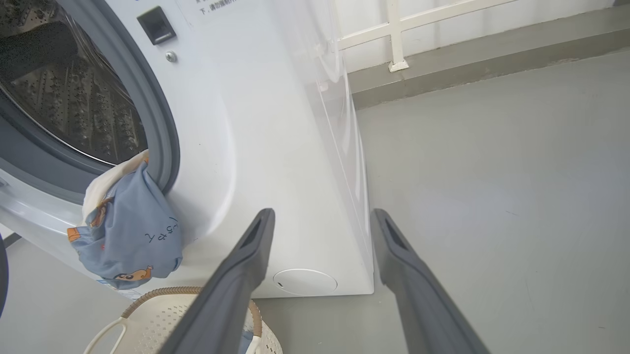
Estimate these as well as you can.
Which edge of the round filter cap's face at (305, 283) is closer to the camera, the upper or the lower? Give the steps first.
Normal (right, down, forward): x=-0.10, y=0.68, z=-0.73
Result: Upper
